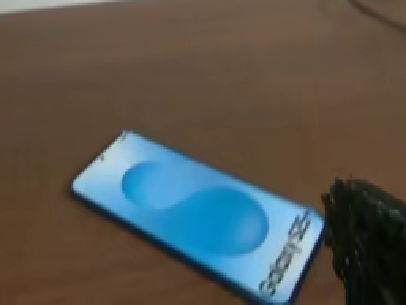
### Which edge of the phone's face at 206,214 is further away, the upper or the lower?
upper

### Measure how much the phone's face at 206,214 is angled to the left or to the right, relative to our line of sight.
4° right

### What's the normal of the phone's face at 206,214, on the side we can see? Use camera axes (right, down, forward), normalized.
[0.04, -0.73, -0.68]

